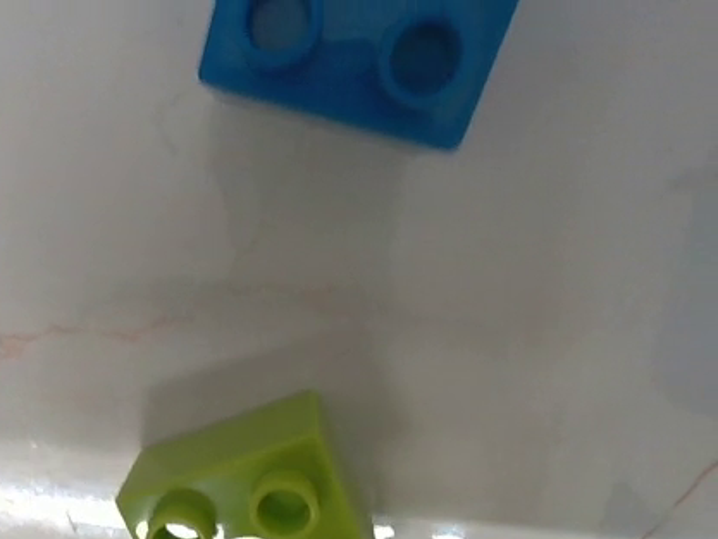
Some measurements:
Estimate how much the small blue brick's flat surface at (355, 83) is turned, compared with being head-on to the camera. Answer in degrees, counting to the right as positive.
2
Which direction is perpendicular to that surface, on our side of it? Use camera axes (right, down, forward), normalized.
x=0.05, y=0.28, z=-0.96
